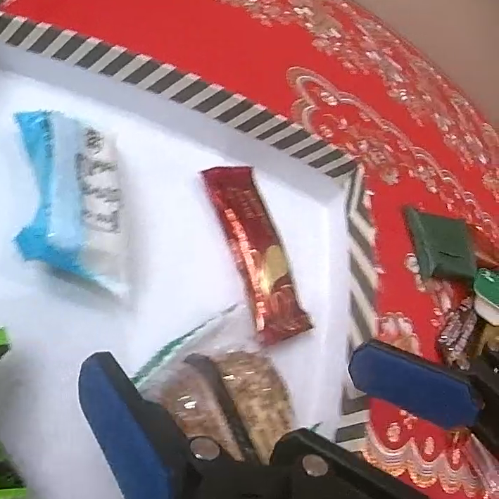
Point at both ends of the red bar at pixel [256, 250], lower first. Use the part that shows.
[283, 342] and [219, 162]

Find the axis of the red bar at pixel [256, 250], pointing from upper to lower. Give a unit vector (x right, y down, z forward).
(0.35, 0.88, -0.33)

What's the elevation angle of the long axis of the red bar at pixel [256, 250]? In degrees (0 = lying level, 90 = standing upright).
0 degrees

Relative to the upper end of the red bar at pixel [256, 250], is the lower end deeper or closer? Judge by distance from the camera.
closer

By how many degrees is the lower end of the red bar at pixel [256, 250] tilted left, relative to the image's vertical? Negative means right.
-20

